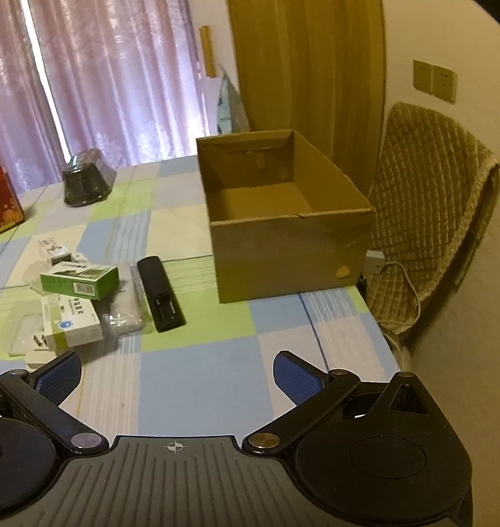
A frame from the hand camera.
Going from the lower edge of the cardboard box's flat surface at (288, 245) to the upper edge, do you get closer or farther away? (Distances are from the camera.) closer
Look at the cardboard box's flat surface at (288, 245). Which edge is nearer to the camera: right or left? the left edge
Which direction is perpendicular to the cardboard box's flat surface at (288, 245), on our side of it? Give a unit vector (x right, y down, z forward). [0.17, 0.64, -0.75]
